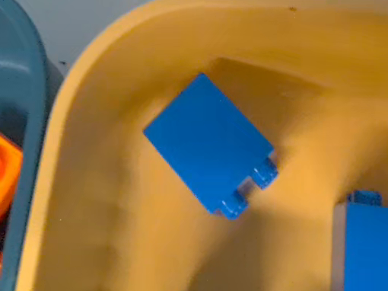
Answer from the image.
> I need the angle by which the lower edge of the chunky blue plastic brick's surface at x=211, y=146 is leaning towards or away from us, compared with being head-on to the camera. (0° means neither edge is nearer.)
towards by 8 degrees
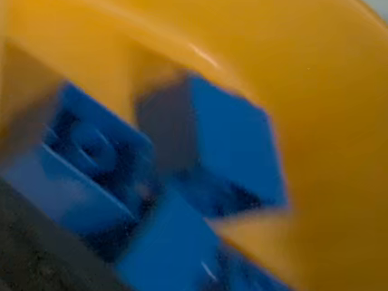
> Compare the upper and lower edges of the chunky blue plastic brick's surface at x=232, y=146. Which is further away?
upper
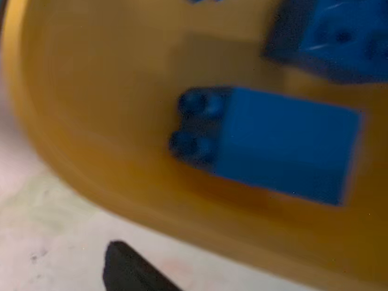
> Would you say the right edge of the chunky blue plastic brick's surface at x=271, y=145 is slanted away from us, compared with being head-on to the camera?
yep
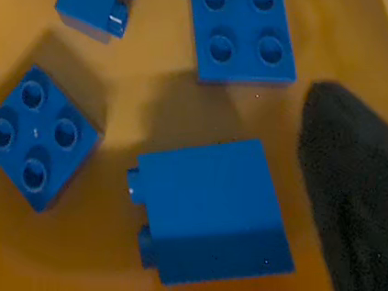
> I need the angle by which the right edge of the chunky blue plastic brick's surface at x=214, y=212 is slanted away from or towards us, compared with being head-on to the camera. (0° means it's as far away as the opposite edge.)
away by 1 degree
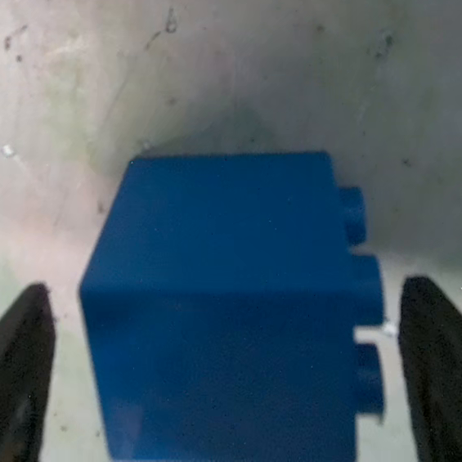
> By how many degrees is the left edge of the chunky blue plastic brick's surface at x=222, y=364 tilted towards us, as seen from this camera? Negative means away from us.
-7
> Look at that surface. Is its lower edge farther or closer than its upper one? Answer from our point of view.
farther
